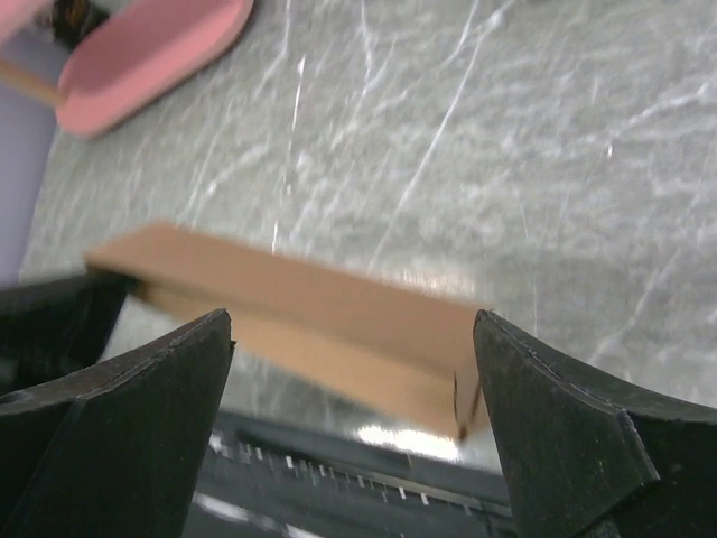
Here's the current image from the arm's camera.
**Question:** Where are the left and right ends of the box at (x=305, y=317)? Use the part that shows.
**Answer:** (x=98, y=231) and (x=497, y=395)

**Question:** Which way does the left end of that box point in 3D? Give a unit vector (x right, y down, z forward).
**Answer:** [-0.85, -0.28, 0.44]

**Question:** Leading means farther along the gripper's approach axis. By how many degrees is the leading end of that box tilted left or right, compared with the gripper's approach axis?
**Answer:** left by 61 degrees

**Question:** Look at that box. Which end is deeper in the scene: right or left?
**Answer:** left

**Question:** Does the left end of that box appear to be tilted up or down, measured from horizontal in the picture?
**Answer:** up

